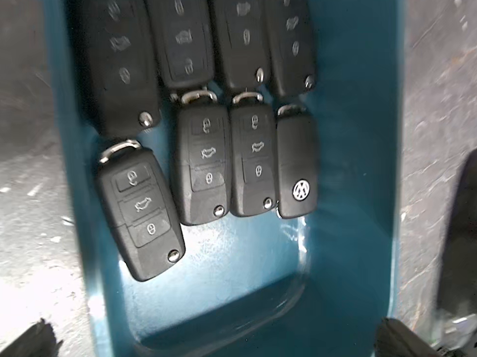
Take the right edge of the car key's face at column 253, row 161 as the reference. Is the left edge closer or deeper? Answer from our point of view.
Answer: closer
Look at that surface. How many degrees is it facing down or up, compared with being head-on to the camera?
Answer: 12° down
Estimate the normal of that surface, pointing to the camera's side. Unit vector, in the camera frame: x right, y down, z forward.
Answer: x=0.49, y=0.21, z=-0.85
